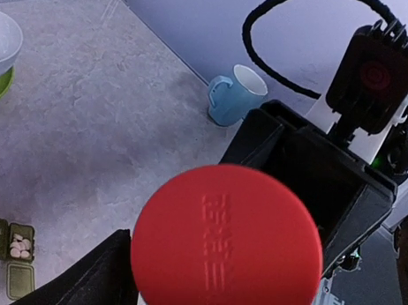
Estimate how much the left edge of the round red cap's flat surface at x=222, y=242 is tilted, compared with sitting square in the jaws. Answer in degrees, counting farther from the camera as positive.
-1

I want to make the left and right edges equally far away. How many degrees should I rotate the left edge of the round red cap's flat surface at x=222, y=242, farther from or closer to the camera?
Turn it closer to the camera by 7 degrees.

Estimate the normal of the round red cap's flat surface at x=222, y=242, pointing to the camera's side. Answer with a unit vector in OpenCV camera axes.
(-0.17, -0.26, -0.95)

